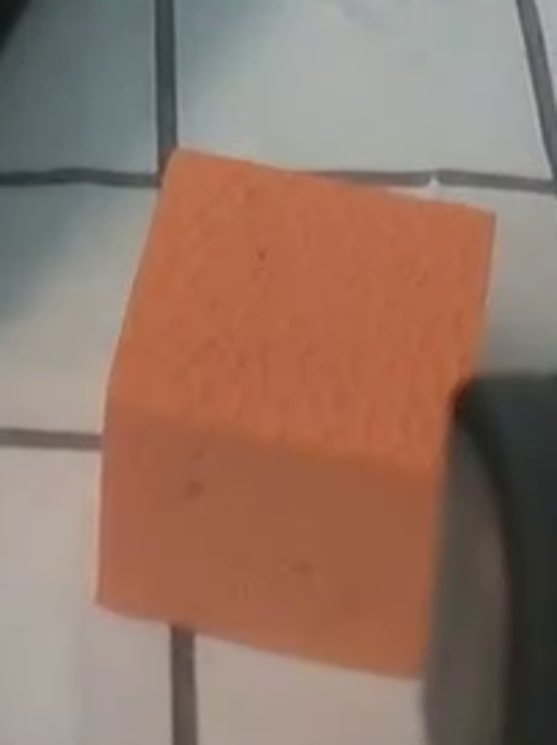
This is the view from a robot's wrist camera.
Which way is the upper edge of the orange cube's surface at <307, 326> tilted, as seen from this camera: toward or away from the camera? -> Away from the camera
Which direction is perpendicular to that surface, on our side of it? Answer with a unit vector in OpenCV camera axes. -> [0.05, -0.63, -0.77]
